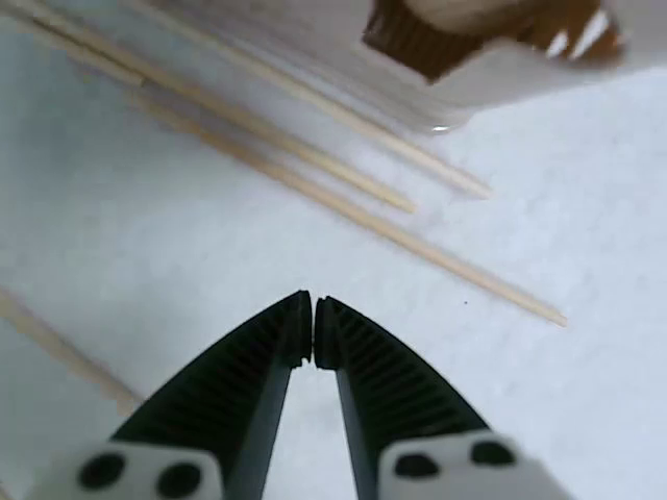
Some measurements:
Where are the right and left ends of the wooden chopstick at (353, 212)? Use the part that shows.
(567, 323) and (136, 98)
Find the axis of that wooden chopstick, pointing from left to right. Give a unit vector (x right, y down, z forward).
(0.89, 0.45, 0.09)
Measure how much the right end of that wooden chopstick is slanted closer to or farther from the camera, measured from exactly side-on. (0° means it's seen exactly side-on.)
7 deg farther
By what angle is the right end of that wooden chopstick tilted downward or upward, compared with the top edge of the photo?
28 deg down
